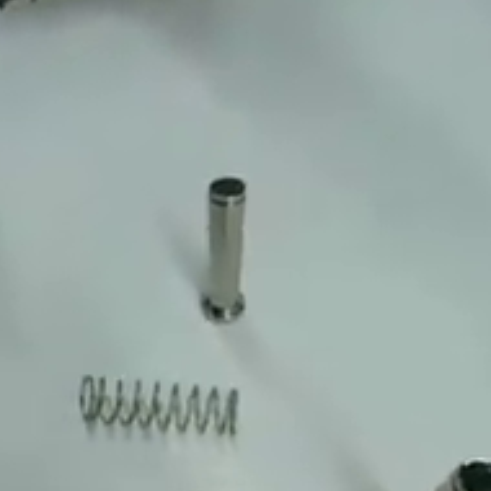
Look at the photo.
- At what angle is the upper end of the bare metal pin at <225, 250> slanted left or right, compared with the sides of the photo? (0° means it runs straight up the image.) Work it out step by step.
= Ends: upper <228, 179>; lower <222, 322>
Result: 2 degrees right
